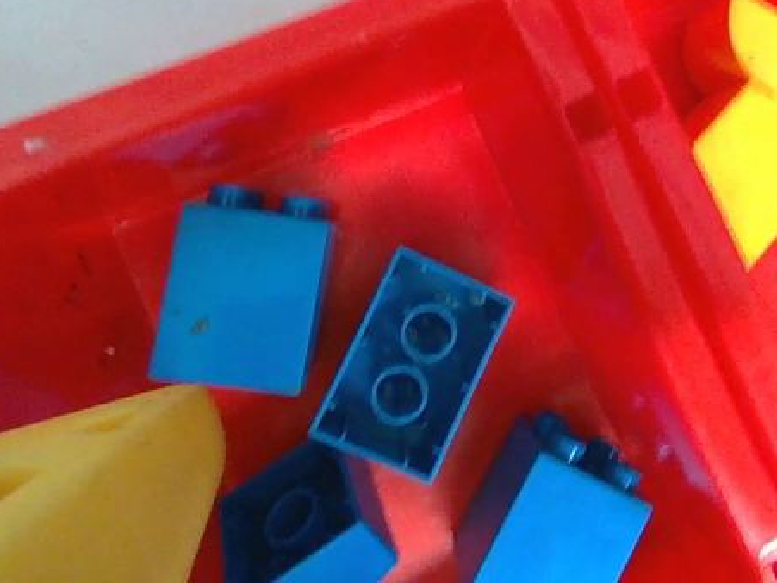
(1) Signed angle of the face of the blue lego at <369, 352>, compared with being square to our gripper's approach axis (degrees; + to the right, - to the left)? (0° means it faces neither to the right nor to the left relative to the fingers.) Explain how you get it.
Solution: Normal (right, down, forward): x=-0.05, y=0.08, z=-1.00
Fingers: x=0.18, y=-0.58, z=0.79
Result: 11
